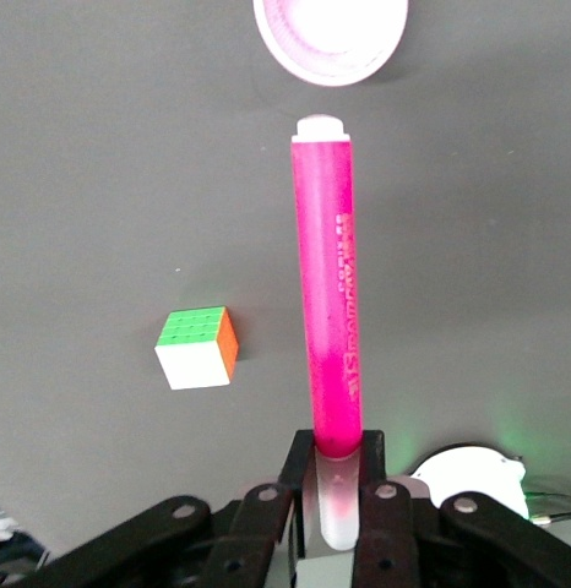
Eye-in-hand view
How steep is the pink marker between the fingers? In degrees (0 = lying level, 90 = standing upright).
20 degrees
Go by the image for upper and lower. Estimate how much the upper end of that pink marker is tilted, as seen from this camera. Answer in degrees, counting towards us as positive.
15
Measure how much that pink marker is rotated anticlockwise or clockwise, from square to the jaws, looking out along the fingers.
2 degrees anticlockwise
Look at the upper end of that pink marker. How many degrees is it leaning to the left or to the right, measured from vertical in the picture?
4 degrees to the left
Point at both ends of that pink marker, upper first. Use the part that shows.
[316, 115] and [341, 457]
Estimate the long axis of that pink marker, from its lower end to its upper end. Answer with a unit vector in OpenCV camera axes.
x=-0.09, y=-0.97, z=-0.23
